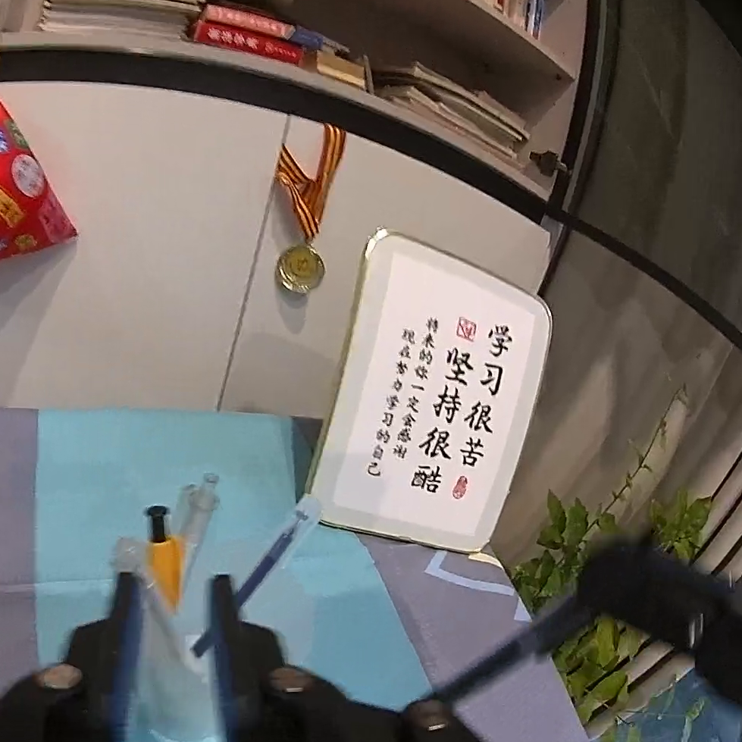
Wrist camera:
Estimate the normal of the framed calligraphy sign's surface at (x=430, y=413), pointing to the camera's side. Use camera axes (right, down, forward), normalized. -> (0.33, 0.06, -0.94)
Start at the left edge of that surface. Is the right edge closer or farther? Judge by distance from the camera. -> Farther.
